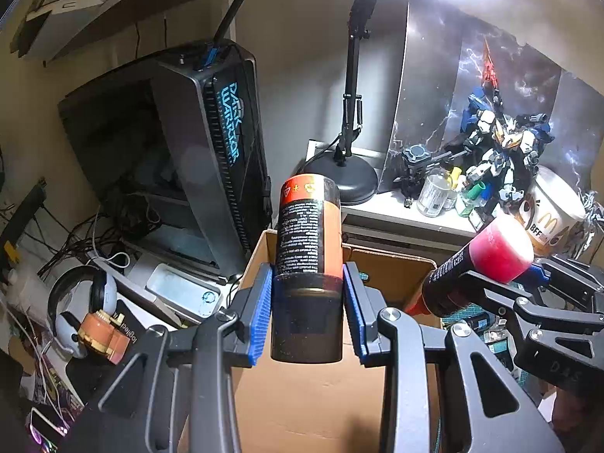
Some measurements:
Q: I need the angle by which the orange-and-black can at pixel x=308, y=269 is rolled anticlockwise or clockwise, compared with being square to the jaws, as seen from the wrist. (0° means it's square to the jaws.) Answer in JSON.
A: {"direction": "clockwise", "degrees": 3}
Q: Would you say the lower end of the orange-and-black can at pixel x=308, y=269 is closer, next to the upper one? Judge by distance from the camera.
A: Yes
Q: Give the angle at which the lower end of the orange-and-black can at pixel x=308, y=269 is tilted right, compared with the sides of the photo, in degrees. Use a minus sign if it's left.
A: -2
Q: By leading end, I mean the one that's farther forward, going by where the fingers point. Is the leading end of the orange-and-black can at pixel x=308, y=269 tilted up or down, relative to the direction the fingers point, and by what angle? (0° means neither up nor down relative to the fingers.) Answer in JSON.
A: {"direction": "up", "degrees": 49}
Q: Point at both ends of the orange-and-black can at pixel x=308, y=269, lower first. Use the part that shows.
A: x=304, y=363 and x=311, y=173
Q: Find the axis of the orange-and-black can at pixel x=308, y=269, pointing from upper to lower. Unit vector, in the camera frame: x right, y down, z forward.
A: [-0.05, 0.93, -0.36]
